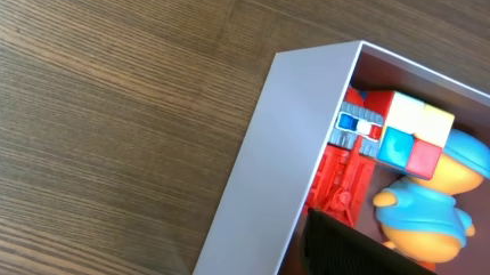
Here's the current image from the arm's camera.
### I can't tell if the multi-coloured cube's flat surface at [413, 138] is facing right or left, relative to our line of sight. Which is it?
Right

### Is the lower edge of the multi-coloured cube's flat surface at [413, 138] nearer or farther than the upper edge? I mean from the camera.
Farther

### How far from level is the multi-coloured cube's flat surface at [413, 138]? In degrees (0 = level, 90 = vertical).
1°

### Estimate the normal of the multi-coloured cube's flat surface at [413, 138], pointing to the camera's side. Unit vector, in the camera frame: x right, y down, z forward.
x=0.42, y=0.16, z=-0.90

